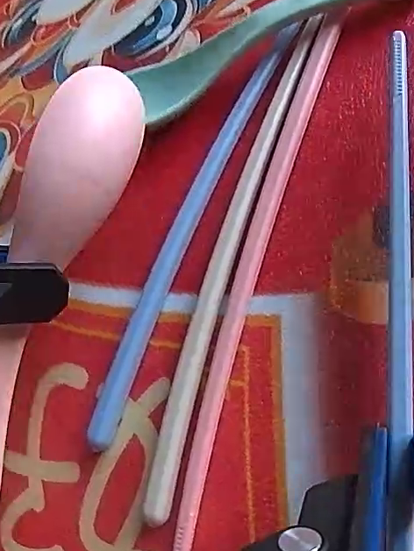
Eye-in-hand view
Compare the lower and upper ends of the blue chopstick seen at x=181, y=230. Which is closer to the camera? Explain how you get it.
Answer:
Ends: lower x=95, y=450; upper x=294, y=23
Axis, upper to lower (right, down, forward): [-0.39, 0.90, -0.20]
Result: The lower end
